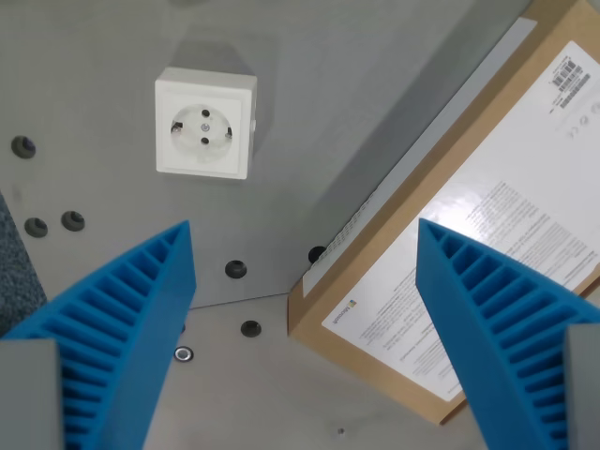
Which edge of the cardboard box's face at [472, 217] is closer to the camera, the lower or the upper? the upper edge
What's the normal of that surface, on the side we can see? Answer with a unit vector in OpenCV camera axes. [-0.01, 0.41, -0.91]
